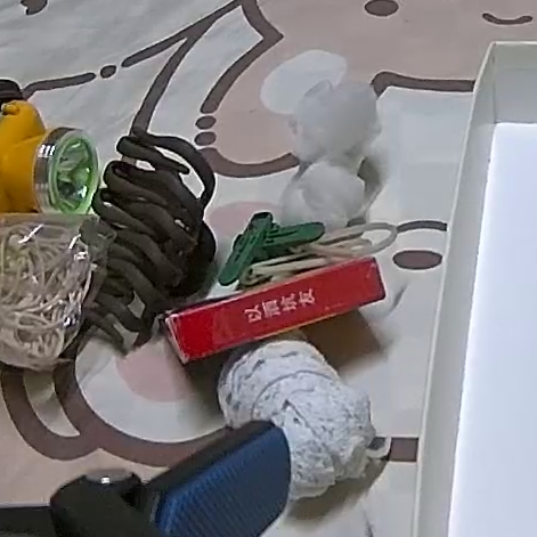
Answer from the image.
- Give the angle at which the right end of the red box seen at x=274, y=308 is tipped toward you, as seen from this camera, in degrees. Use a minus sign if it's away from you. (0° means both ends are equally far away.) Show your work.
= Ends: right x=381, y=274; left x=169, y=342
Axis, left to right (right, down, forward): x=0.94, y=-0.29, z=0.19
Result: -11
